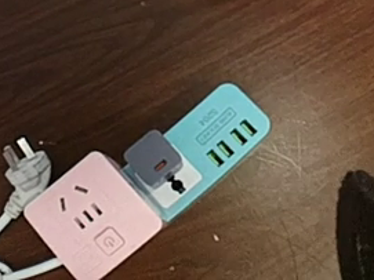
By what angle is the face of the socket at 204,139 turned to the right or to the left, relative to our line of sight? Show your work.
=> Normal (right, down, forward): x=-0.03, y=-0.18, z=-0.98
Result: 0 degrees.
